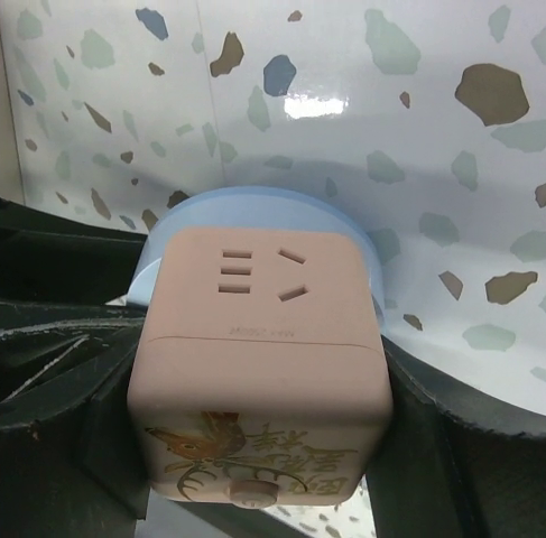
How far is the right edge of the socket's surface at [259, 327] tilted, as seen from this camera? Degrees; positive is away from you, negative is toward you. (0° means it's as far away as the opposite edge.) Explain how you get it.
Normal (right, down, forward): (0.07, -0.70, -0.71)
Result: 4

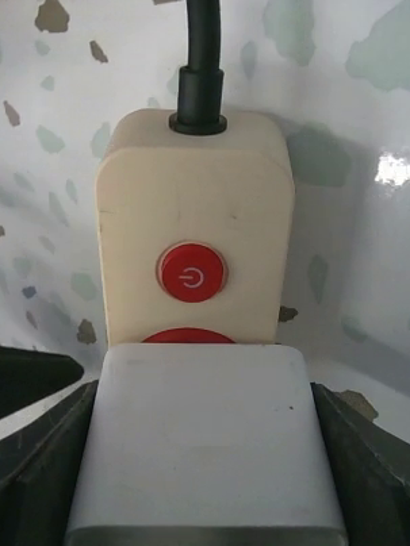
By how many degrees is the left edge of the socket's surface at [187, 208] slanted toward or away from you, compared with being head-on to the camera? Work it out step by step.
Normal (right, down, forward): (-0.03, 0.49, -0.87)
Result: 4° away.

